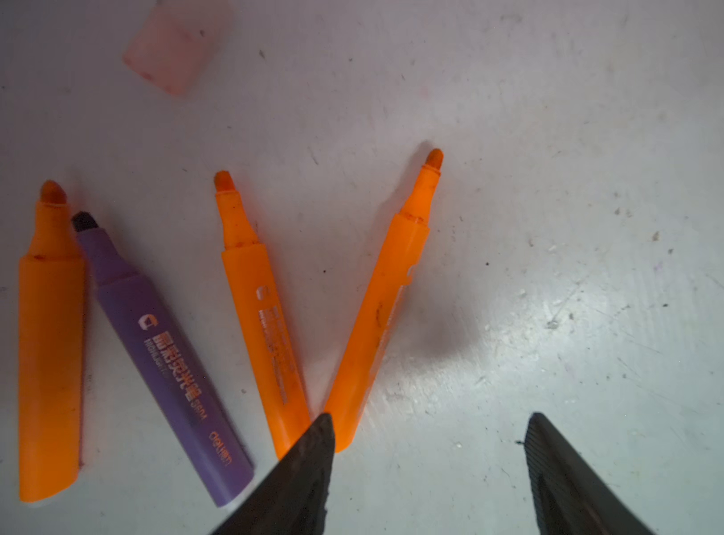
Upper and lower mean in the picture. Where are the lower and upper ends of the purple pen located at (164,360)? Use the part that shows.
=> (241,492) and (78,212)
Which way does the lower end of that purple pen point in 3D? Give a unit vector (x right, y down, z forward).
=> [0.41, 0.91, 0.10]
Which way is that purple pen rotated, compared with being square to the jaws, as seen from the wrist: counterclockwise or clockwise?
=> counterclockwise
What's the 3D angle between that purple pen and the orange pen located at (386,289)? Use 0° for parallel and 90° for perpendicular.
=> 44 degrees
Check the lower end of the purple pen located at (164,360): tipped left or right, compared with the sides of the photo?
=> right
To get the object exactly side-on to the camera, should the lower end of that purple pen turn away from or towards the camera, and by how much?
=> turn it towards the camera by 6 degrees
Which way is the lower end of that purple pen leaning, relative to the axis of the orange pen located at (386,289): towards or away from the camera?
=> towards
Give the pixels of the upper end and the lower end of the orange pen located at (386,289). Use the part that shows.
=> (436,148) and (328,448)
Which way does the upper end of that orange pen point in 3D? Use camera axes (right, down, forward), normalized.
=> [0.33, -0.92, -0.24]
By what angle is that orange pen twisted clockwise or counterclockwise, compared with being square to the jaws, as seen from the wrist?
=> clockwise by 23 degrees
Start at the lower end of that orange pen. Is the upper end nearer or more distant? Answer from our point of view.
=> nearer
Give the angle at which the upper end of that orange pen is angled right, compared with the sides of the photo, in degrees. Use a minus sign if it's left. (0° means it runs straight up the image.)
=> 20
